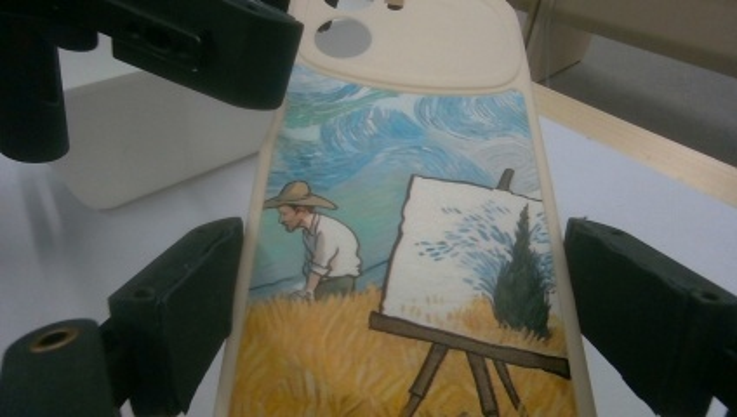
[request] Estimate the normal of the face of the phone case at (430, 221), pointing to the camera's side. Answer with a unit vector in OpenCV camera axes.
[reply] x=0.02, y=-0.44, z=-0.90
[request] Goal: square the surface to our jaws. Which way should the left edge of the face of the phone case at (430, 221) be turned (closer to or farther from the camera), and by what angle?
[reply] turn it 1° farther from the camera
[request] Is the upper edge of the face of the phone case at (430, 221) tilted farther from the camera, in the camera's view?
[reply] yes
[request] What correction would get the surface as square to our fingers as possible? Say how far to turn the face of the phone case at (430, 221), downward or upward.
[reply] turn it 44° downward
